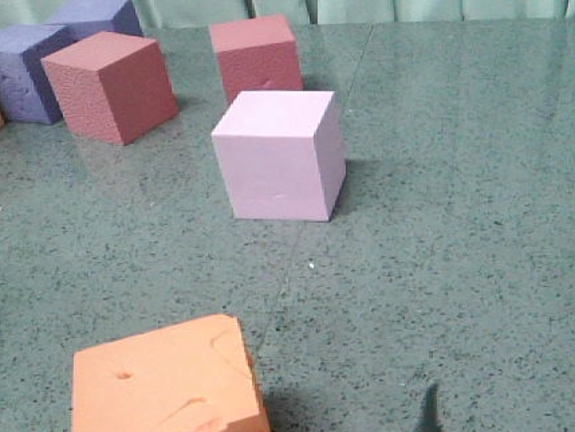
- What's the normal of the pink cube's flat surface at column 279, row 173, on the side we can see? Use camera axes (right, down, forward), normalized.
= [-0.26, 0.58, -0.77]
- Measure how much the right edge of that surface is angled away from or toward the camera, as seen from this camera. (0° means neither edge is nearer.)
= 19° toward
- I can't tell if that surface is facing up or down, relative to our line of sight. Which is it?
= down
